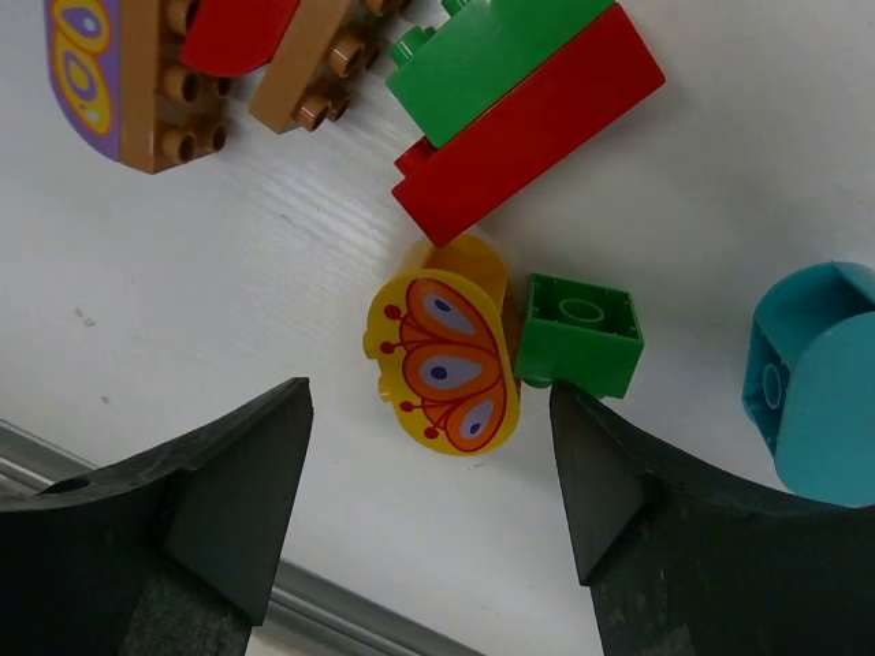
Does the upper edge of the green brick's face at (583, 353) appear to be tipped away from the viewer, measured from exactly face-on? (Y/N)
N
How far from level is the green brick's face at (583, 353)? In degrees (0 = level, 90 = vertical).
2°.
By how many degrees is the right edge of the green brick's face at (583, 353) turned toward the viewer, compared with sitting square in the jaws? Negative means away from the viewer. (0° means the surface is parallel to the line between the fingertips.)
9
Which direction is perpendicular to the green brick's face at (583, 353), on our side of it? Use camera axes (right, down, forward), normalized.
x=-0.18, y=0.45, z=-0.87
